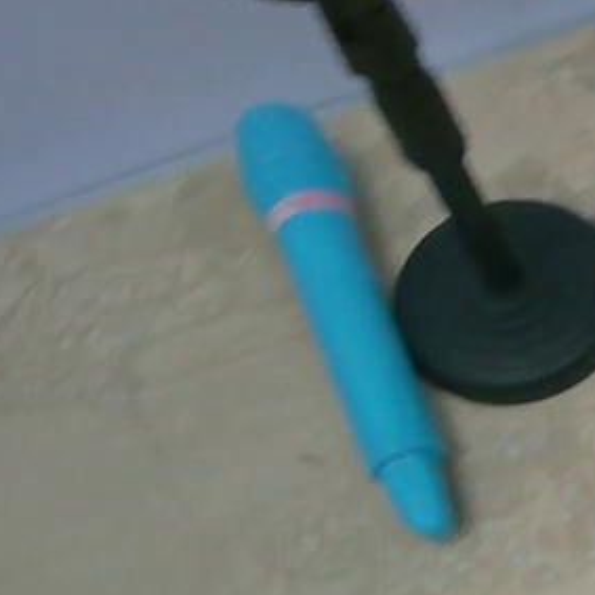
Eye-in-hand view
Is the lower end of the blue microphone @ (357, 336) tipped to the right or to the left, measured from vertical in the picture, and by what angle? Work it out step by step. Ends: lower (439, 541); upper (266, 105)
Result: 22 degrees right.
